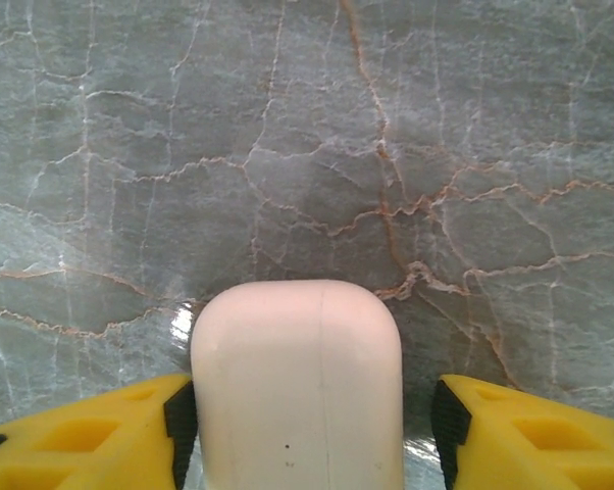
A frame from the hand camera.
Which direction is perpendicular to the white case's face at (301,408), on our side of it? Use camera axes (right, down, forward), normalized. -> [-0.09, 0.11, -0.99]
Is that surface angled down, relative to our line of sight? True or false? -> true
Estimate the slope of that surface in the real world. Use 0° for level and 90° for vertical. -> 5°
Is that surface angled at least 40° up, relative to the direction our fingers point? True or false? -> false
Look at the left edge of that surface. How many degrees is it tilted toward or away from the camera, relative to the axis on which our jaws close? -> 4° away from the camera
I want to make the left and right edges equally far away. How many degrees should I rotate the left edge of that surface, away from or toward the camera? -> turn it 6° toward the camera
